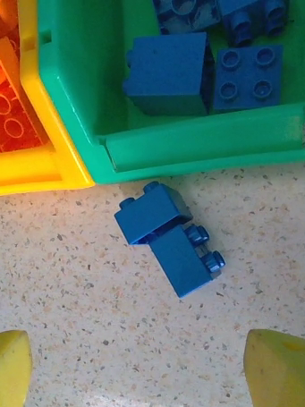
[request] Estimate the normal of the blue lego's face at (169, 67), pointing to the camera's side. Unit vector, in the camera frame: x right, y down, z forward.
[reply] x=-0.29, y=-0.06, z=-0.95
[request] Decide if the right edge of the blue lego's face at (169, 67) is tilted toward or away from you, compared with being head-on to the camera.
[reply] Toward
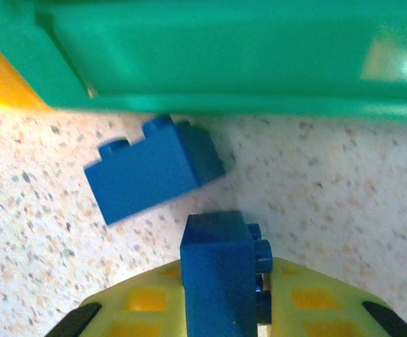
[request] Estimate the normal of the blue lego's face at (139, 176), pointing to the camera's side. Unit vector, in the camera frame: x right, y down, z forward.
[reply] x=-0.27, y=0.06, z=-0.96
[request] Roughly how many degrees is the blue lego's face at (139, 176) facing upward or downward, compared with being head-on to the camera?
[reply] 6° down
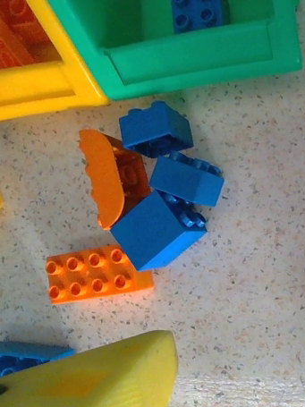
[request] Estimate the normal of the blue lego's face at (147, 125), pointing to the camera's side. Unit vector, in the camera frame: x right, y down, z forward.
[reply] x=-0.52, y=-0.08, z=-0.85
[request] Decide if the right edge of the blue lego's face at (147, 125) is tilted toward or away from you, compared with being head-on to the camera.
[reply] Toward
